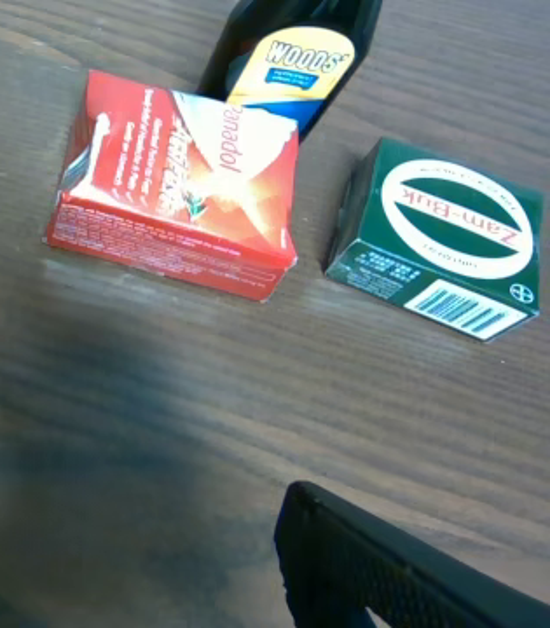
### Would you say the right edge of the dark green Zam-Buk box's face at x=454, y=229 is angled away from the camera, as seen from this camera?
yes

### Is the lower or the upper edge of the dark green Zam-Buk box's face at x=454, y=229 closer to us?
lower

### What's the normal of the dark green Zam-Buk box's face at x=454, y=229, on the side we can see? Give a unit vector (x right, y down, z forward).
[0.43, -0.45, -0.78]

